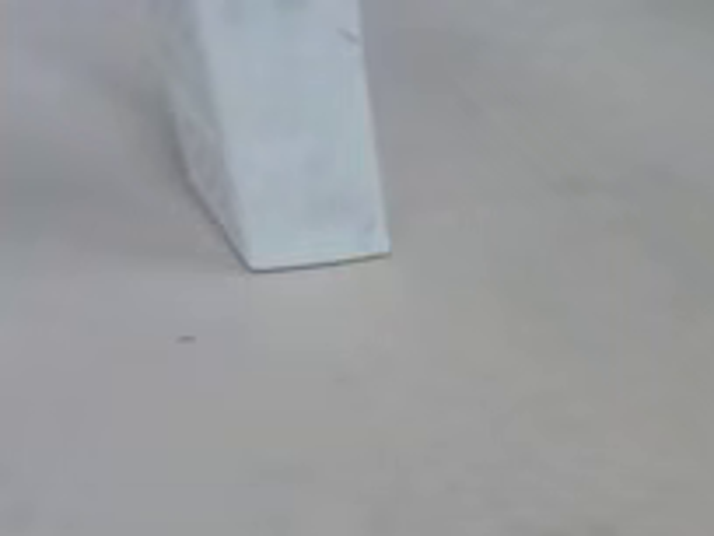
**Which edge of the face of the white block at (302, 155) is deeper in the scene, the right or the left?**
The right edge

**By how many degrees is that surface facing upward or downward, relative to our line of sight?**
Downward by 23°

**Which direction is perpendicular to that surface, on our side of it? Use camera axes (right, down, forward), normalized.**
(0.39, 0.41, -0.82)

